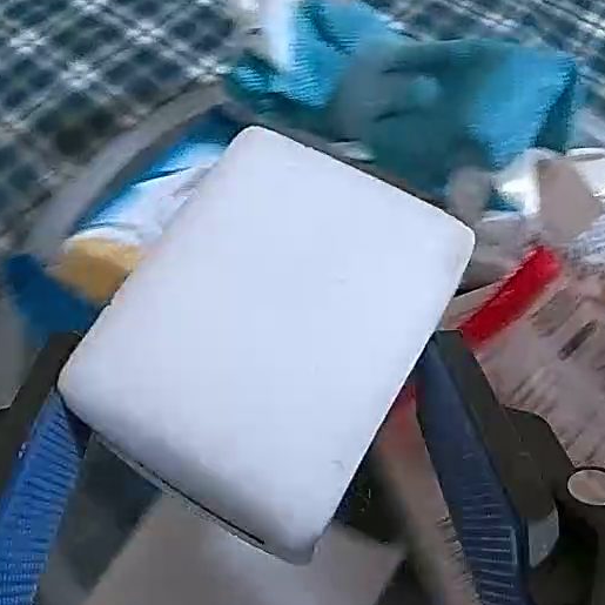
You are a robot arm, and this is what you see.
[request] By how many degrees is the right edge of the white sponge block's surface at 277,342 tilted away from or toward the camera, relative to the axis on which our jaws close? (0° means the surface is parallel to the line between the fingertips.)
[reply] 2° away from the camera.
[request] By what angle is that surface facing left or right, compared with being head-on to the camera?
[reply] 4° right.
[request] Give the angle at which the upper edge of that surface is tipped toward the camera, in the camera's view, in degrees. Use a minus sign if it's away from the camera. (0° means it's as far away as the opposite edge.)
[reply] -23
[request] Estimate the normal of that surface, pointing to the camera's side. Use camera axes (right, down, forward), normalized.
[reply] [0.09, -0.44, -0.90]
